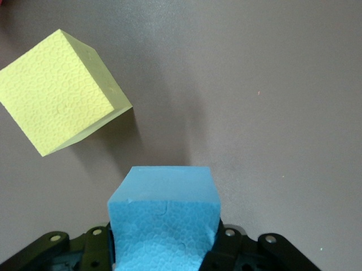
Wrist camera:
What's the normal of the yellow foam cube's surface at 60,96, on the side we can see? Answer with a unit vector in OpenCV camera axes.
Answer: [0.03, 0.16, -0.99]
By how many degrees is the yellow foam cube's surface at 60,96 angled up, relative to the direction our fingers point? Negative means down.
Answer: -5
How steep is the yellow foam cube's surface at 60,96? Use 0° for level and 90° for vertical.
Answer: 0 deg
